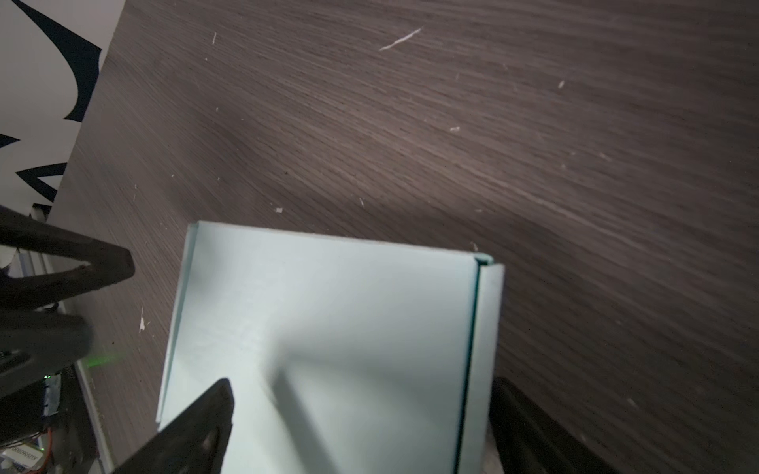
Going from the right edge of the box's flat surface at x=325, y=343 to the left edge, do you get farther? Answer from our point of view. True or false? True
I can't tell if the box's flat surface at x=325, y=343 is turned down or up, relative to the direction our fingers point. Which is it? Up
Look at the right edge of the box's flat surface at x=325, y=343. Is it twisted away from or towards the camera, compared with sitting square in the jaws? Towards
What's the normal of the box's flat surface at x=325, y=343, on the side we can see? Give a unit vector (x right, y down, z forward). (-0.39, -0.15, -0.91)
